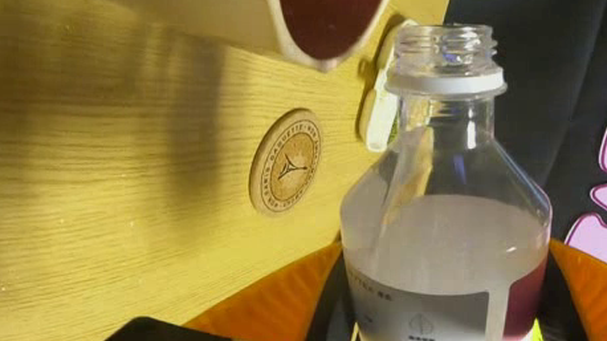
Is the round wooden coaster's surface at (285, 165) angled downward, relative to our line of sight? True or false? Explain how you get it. Normal (right, down, forward): x=0.85, y=0.25, z=-0.46
Result: True
